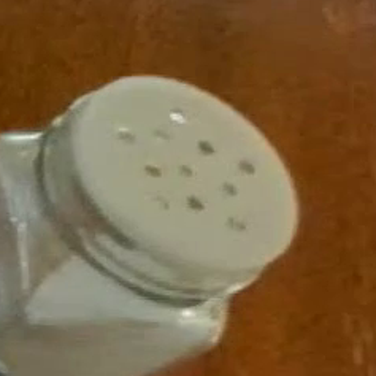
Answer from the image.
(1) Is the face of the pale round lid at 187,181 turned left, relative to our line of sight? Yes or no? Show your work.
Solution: Normal (right, down, forward): [0.60, -0.48, -0.64]
Result: no
